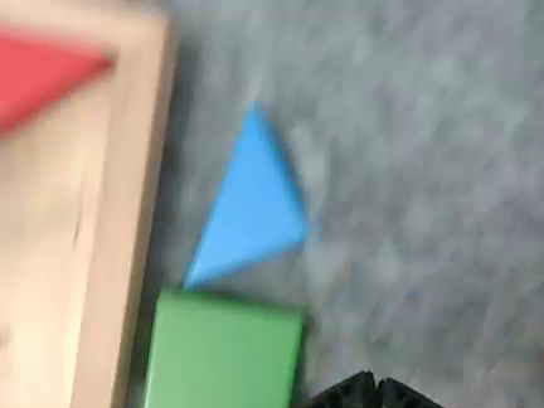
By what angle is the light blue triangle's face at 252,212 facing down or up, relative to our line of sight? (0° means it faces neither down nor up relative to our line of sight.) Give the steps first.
Normal (right, down, forward): [-0.21, -0.01, -0.98]
Result: 0 deg
